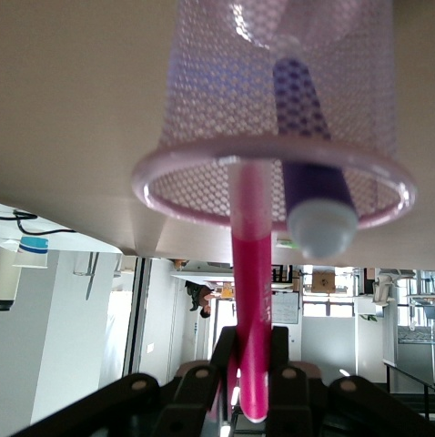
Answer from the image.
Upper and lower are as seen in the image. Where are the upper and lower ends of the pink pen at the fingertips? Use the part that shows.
(253, 160) and (251, 422)

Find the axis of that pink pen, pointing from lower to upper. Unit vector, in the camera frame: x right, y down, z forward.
(-0.03, -0.94, -0.33)

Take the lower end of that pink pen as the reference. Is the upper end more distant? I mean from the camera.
No.

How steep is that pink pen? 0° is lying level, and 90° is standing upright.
57°.

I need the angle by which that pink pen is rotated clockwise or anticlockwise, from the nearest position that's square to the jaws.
2° clockwise.

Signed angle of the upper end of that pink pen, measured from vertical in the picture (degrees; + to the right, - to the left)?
0

